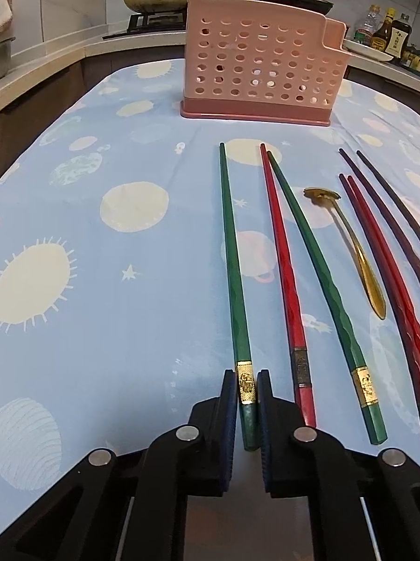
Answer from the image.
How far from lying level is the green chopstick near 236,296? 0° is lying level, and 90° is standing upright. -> 1°.
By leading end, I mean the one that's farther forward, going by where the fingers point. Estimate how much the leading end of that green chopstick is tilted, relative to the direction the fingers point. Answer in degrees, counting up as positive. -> 43
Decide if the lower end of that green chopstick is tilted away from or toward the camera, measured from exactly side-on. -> Toward the camera.
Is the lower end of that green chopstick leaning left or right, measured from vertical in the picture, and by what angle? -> 6° right.
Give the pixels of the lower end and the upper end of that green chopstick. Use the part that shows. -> 253,450 and 221,143
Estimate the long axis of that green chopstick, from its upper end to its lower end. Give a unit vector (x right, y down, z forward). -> x=0.04, y=0.81, z=-0.59
